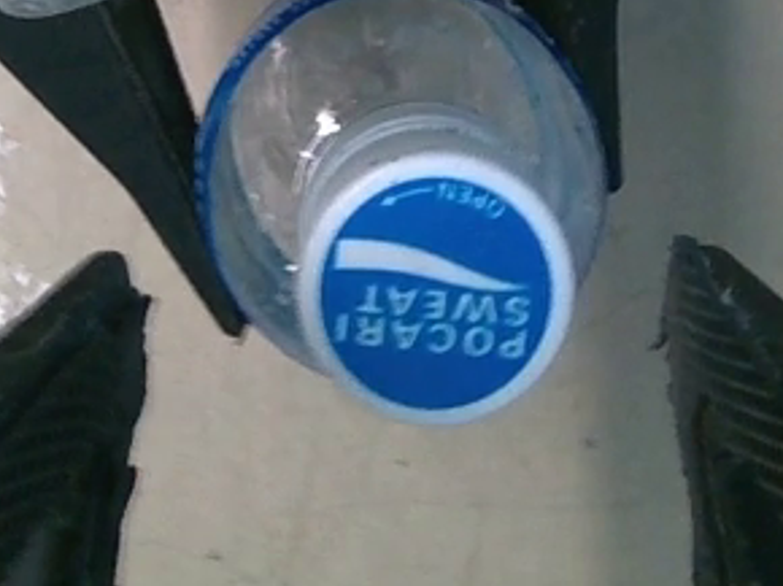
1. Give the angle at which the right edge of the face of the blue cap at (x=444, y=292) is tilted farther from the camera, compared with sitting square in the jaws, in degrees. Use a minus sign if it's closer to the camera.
2
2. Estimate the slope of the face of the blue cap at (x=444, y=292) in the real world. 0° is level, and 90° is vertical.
15°.
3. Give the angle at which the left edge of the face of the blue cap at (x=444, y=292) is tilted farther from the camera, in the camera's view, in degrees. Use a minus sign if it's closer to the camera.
-4
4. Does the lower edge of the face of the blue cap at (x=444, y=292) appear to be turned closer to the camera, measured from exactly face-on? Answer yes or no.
No.
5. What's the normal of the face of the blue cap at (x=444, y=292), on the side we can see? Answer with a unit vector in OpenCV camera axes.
(0.01, 0.39, -0.92)
